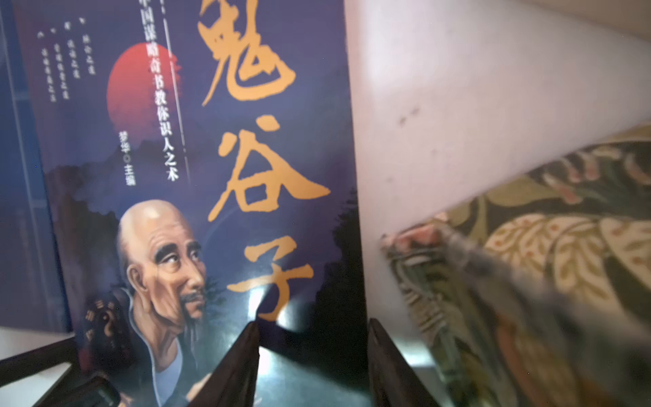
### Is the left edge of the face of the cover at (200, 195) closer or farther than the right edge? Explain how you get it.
Normal (right, down, forward): (-0.17, 0.13, -0.98)
Result: farther

